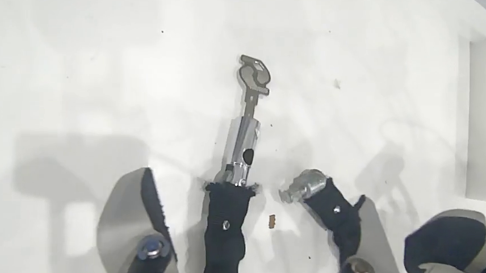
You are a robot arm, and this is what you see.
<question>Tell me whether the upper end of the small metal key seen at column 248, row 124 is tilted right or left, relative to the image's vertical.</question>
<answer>Right.</answer>
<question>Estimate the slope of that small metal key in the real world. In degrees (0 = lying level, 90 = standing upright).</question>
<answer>7 degrees.</answer>
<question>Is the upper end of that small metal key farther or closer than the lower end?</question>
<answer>Farther.</answer>
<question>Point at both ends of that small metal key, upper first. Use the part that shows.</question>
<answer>column 261, row 58 and column 236, row 185</answer>
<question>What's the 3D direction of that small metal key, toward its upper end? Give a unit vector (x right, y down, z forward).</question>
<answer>(0.18, -0.90, 0.40)</answer>
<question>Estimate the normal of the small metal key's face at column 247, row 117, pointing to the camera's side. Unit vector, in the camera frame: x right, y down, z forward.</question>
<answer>(0.42, -0.29, -0.86)</answer>
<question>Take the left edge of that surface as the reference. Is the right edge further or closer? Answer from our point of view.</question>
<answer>Further.</answer>
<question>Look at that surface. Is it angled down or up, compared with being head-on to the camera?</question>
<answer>Up.</answer>
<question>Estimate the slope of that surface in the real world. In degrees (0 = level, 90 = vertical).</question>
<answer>6 degrees.</answer>
